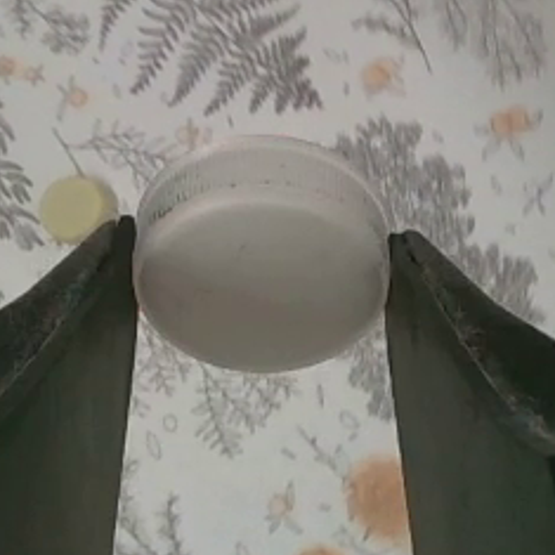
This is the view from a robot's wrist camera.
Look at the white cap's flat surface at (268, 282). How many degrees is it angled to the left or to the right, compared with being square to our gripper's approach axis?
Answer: 1° to the right
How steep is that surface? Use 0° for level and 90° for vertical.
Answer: 52°
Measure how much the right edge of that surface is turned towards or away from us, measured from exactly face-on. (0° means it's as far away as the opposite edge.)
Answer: 0°
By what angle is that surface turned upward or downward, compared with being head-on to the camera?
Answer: 42° downward
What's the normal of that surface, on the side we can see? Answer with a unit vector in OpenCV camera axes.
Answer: [0.01, 0.67, -0.75]
